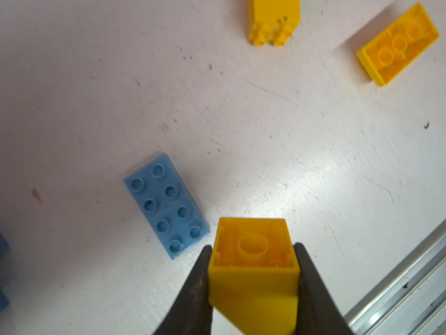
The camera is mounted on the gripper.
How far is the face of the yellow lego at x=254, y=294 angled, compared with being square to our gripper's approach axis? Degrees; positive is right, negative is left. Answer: -2
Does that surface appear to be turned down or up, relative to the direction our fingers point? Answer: up
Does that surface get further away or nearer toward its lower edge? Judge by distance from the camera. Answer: further away
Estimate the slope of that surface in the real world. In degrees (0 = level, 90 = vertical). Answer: 19 deg
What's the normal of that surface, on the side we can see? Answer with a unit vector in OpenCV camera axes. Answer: (-0.13, 0.38, -0.92)
